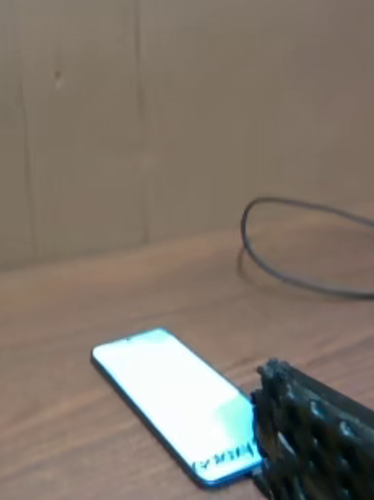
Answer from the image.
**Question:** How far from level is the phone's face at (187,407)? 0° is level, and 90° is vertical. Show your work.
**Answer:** Normal (right, down, forward): [-0.01, -0.91, -0.42]
Up: [0.00, -0.91, -0.41]
Result: 1 degree

